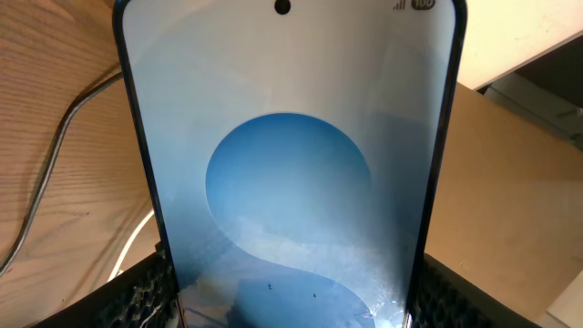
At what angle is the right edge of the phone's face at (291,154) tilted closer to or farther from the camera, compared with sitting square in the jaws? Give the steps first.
Normal (right, down, forward): x=-0.08, y=0.36, z=-0.93
Line between the fingertips: x=1.00, y=0.01, z=-0.01
Result: Closer by 4°.
